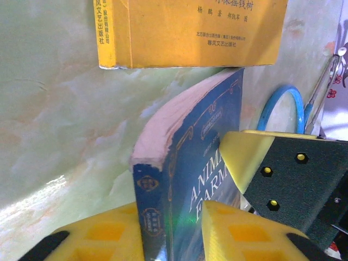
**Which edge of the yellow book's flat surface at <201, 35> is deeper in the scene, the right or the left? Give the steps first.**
Normal (right, down, forward): [0.69, 0.28, -0.67]
Result: The right edge

